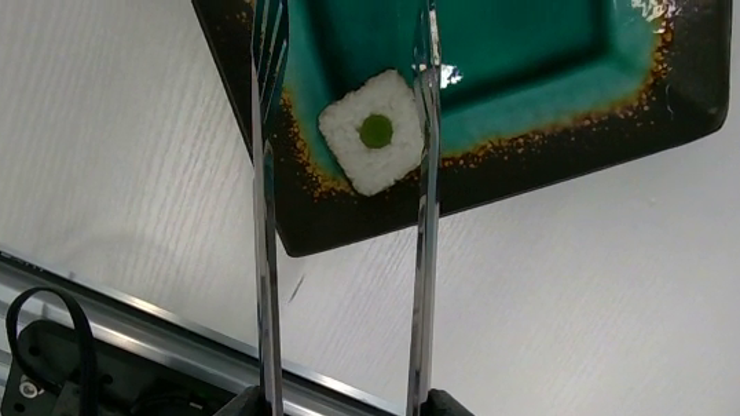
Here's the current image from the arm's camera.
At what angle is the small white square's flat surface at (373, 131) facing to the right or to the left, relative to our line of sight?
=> To the right by 4 degrees
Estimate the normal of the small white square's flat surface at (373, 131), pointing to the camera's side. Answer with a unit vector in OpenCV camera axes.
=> x=0.07, y=0.01, z=-1.00
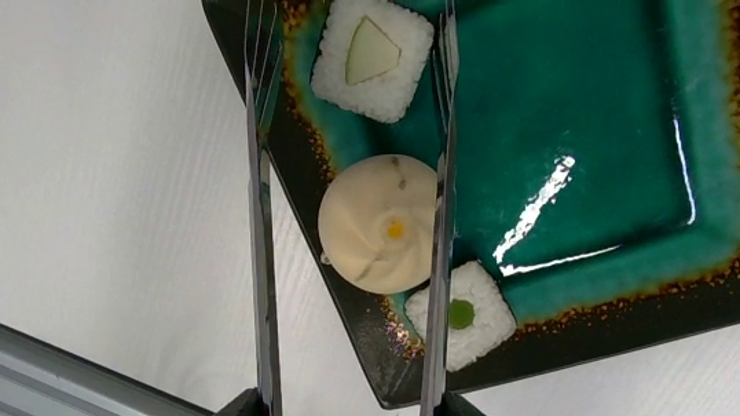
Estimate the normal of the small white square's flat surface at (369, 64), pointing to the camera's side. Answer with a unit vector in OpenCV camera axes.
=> x=-0.03, y=0.26, z=-0.97
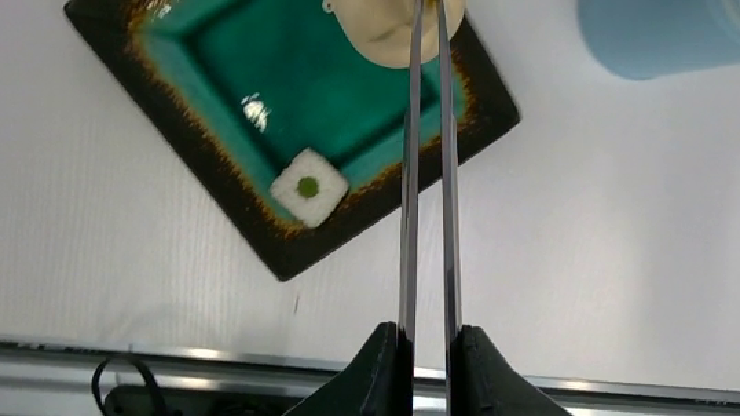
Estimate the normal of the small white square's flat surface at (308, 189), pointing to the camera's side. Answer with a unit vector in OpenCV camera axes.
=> x=0.00, y=-0.05, z=-1.00
